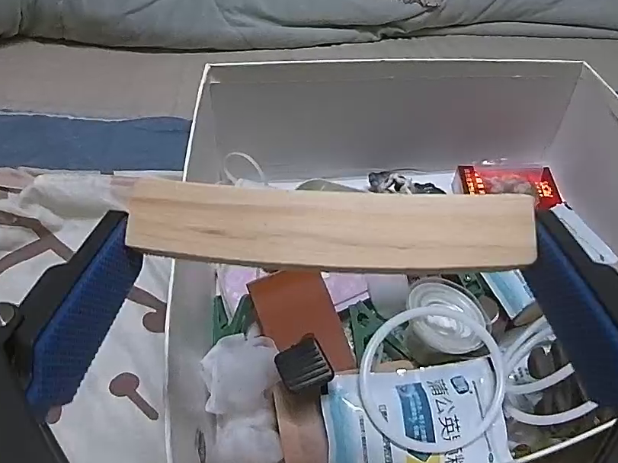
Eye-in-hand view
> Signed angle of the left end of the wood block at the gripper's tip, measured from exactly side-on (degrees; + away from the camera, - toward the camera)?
2
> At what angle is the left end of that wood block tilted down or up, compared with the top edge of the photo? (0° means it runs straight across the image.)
up by 3°
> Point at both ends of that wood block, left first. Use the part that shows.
(127, 213) and (536, 231)
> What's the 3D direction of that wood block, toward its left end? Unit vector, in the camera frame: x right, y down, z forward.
[-1.00, -0.05, 0.07]
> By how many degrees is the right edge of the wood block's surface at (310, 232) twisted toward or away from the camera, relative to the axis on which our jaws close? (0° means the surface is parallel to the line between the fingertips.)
toward by 2°
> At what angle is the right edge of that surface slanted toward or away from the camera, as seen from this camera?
toward by 3°
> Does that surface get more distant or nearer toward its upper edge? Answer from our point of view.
more distant
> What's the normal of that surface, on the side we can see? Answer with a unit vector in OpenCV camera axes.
[-0.06, -0.24, -0.97]
